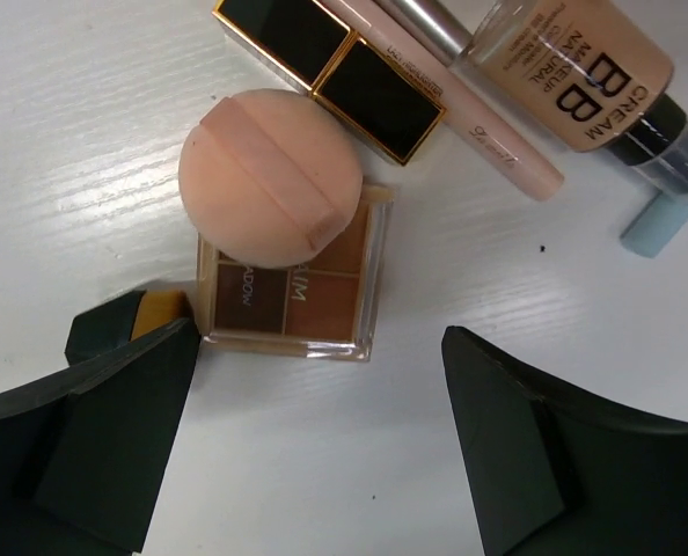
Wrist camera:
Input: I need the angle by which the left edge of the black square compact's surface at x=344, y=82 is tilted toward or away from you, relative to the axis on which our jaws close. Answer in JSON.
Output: {"direction": "toward", "degrees": 4}
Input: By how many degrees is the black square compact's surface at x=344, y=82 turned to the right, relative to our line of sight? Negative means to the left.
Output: 5
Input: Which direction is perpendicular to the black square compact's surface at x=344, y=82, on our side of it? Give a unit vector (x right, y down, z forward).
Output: (0.08, 0.26, -0.96)
